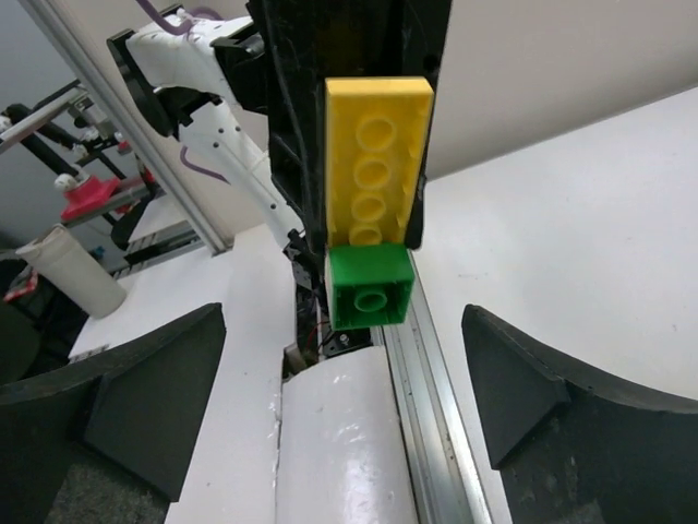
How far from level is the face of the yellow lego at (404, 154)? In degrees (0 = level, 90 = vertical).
85 deg.

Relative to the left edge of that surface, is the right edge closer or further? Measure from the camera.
Further.

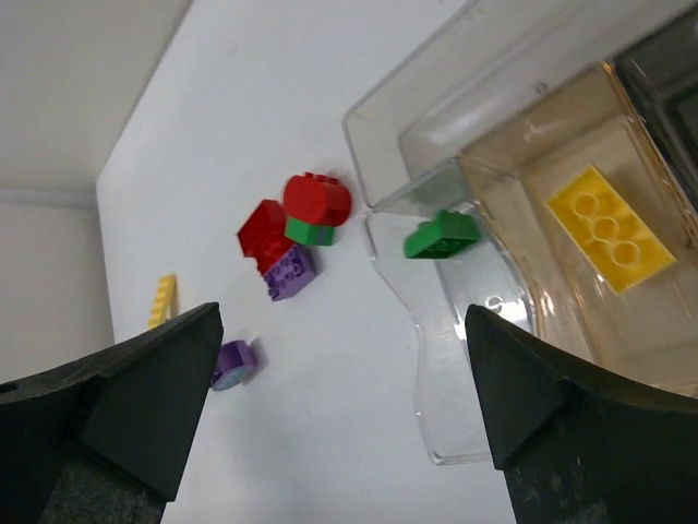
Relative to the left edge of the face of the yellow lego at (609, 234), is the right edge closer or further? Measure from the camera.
Closer.

